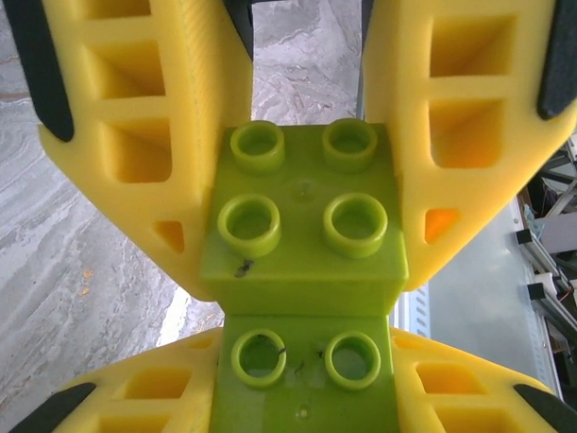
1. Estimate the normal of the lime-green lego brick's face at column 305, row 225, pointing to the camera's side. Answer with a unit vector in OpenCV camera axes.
[-0.08, -0.46, -0.88]
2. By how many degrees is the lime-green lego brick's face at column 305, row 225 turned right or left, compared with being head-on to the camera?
left by 3°
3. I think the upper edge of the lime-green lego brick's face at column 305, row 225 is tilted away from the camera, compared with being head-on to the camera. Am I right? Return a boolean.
true
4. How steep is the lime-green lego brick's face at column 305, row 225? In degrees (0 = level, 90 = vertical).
49°
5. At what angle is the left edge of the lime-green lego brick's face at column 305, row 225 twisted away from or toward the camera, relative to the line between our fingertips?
away by 3°
